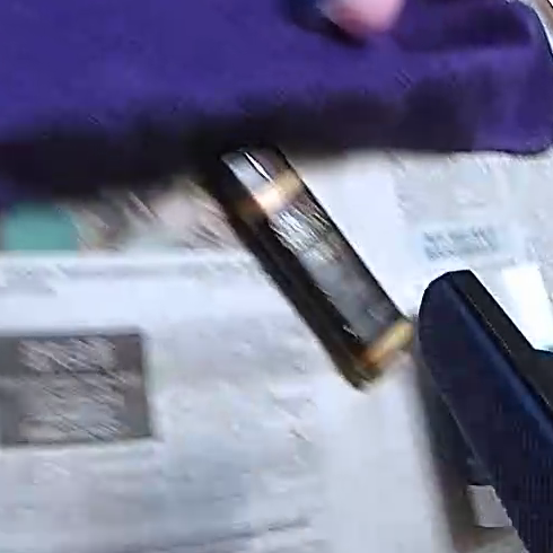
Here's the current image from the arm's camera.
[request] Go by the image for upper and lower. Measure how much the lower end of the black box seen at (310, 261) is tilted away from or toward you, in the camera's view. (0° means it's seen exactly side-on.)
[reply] away by 4 deg
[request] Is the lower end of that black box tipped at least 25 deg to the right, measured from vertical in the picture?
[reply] yes
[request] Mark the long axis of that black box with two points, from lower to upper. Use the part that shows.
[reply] (388, 371) and (230, 150)
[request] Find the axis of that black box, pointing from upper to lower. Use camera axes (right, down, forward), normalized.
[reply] (0.58, 0.81, 0.06)
